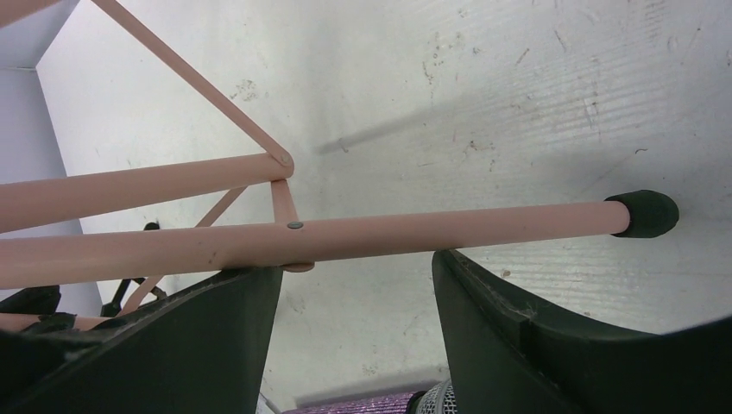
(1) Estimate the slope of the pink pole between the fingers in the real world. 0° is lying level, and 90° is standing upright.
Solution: 55°
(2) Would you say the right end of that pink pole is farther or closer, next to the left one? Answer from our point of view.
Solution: Farther
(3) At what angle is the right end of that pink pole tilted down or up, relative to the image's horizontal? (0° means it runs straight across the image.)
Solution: 5° up
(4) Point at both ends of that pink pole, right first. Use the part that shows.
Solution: <629, 216> and <0, 265>
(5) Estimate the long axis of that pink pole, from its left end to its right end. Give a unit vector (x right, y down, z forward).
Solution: (0.96, -0.05, 0.29)
